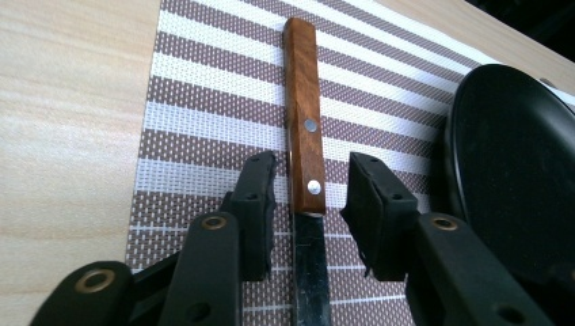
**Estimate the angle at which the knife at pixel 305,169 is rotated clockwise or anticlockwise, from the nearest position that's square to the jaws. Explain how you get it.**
Ends: upper 298,17; lower 313,325
Axis, lower to upper (right, down, forward): [-0.03, -0.94, 0.33]
Fingers: [0.00, -0.32, 0.95]
Result: 2 degrees anticlockwise.

